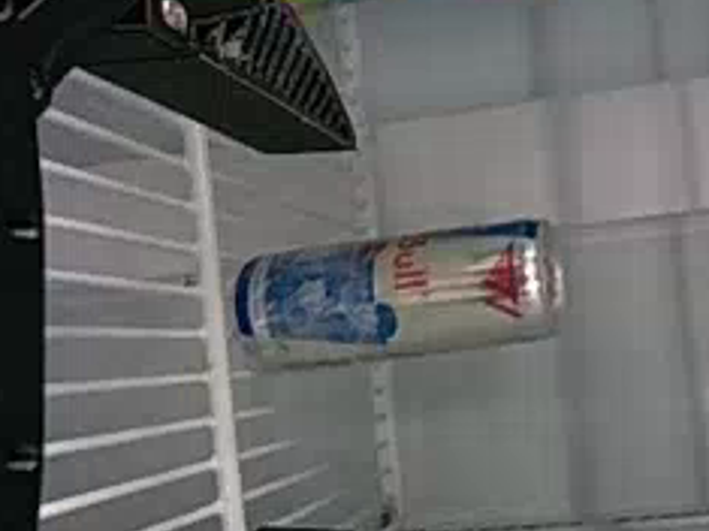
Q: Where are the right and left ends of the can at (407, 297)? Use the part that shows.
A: (561, 276) and (235, 321)
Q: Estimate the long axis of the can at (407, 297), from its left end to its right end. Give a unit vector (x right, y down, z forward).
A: [0.90, -0.15, -0.42]
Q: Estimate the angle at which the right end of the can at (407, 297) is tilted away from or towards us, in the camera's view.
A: 22° towards
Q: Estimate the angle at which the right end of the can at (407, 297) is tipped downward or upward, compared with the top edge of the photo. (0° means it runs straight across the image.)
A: 8° up
